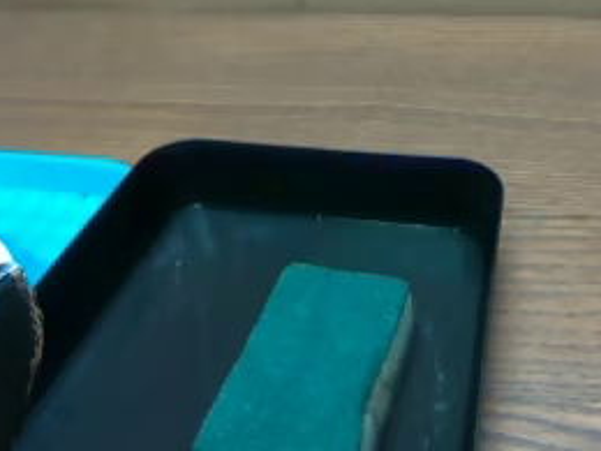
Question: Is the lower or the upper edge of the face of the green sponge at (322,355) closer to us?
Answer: Lower.

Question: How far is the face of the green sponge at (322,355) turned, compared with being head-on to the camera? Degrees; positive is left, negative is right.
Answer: 7

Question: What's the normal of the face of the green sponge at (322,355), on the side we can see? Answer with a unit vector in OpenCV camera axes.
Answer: [-0.10, -0.76, -0.64]

